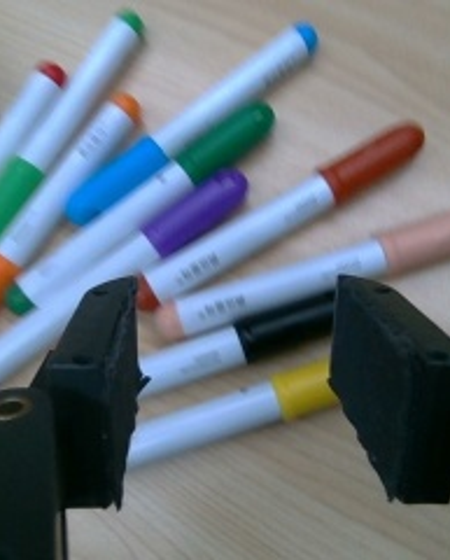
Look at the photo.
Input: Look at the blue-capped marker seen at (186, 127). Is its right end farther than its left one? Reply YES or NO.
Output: YES
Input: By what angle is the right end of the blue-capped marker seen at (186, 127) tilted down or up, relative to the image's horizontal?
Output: up by 37°
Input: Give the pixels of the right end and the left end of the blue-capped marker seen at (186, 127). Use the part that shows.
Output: (315, 30) and (68, 217)
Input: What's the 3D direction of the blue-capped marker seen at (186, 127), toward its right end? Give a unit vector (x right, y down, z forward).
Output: x=0.75, y=-0.63, z=0.20
